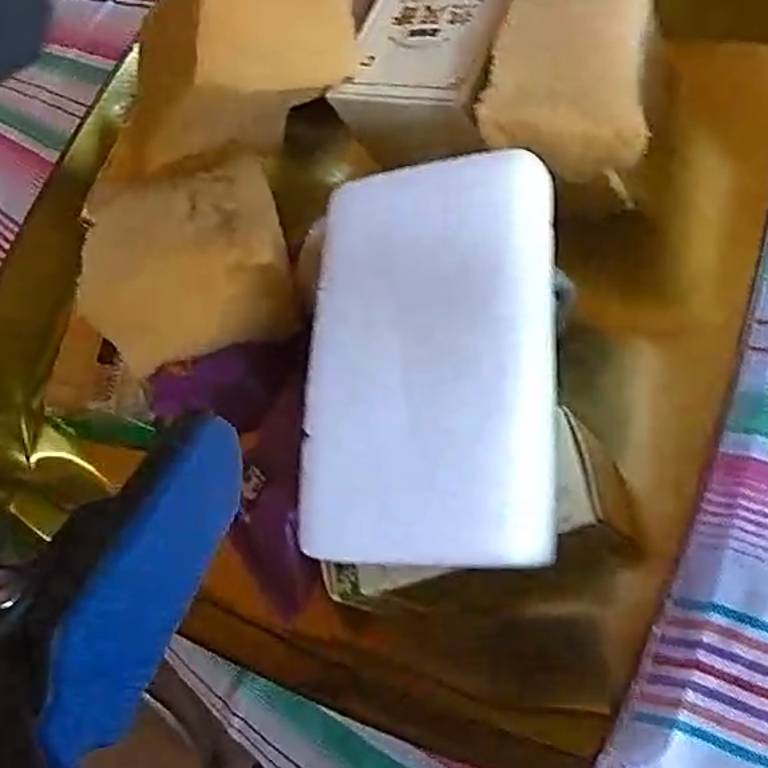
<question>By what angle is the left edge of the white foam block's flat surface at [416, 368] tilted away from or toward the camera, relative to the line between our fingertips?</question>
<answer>Away by 19 deg</answer>
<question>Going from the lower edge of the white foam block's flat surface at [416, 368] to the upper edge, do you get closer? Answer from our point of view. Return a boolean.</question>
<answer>False</answer>
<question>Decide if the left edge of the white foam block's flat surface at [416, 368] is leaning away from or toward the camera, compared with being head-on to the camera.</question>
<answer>Away</answer>
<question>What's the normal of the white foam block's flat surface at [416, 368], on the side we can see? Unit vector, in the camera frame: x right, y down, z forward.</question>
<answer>x=-0.47, y=-0.26, z=-0.84</answer>
